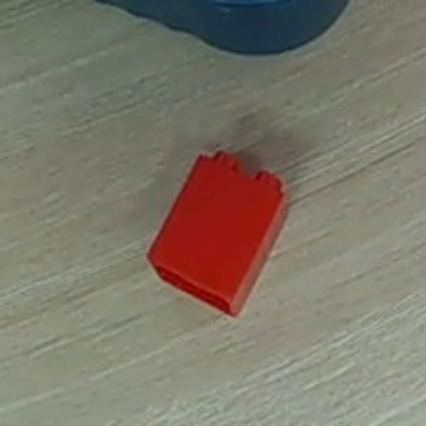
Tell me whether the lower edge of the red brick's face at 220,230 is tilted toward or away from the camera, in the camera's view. toward
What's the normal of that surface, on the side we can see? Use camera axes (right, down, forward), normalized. [-0.10, -0.30, -0.95]
